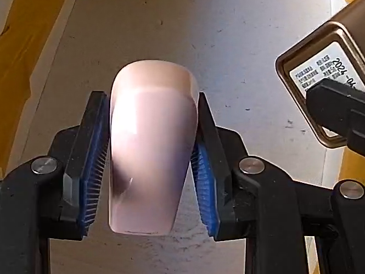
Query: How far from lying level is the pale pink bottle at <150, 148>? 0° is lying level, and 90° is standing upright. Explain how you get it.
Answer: Ends: upper <158, 60>; lower <141, 236>
Axis, lower to upper (right, down, forward): [0.11, -0.88, -0.47]
Up: [0.17, -0.06, -0.98]
Result: 33°
